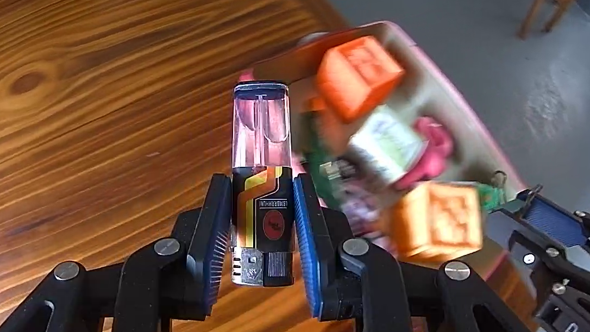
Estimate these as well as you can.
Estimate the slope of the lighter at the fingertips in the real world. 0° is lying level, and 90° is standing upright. 6°
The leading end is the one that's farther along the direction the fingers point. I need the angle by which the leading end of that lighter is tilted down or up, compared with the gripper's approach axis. Up by 45°
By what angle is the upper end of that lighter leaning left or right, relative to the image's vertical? Left by 1°
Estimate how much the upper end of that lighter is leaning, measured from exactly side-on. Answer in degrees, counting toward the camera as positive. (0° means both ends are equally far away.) -16
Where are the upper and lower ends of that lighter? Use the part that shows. <261, 81> and <264, 286>
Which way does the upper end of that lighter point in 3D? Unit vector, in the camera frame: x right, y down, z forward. x=-0.05, y=-0.95, z=0.29
